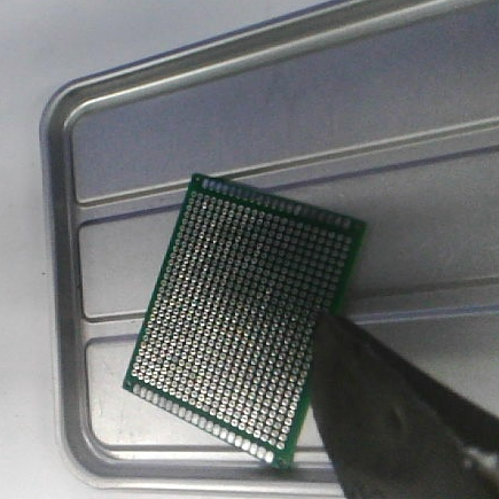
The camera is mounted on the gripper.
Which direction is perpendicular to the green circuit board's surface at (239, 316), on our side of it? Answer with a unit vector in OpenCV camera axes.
(-0.25, -0.08, -0.96)

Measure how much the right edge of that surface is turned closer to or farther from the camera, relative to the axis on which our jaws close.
24° closer

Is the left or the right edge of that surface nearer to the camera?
right

